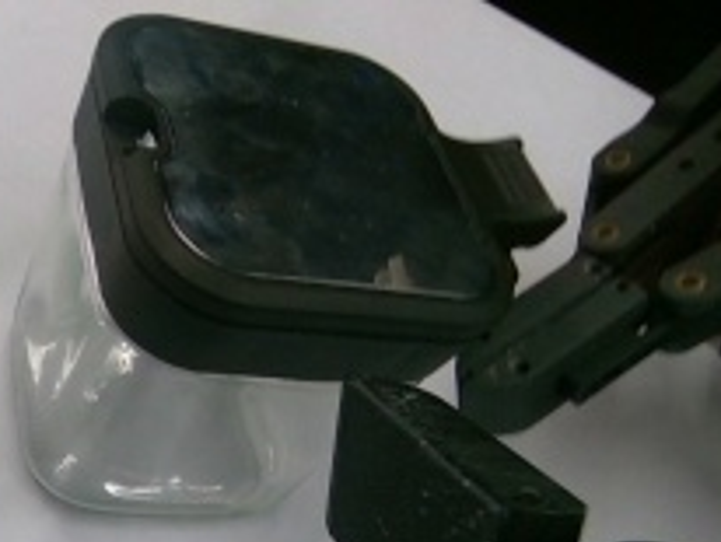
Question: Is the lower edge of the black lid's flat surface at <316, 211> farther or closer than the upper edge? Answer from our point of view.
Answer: closer

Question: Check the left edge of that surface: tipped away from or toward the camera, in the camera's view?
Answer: toward

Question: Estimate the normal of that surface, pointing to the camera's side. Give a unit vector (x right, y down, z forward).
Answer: [0.49, -0.61, -0.63]

